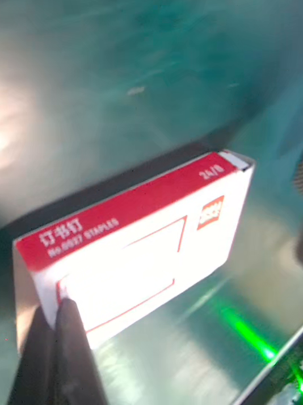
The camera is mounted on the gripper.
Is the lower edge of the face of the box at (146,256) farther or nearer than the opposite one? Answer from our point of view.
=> Farther.
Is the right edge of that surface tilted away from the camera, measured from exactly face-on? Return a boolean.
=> True
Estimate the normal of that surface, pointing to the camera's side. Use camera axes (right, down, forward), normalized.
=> x=0.66, y=0.56, z=-0.50
